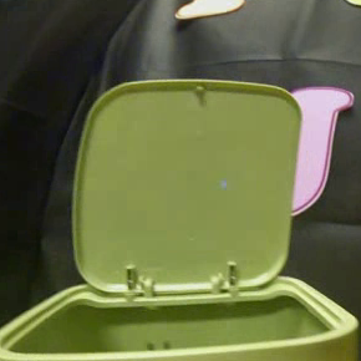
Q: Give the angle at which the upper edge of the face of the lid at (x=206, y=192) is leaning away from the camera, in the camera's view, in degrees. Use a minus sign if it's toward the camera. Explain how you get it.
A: Normal (right, down, forward): [-0.09, -0.04, -0.99]
Result: 0
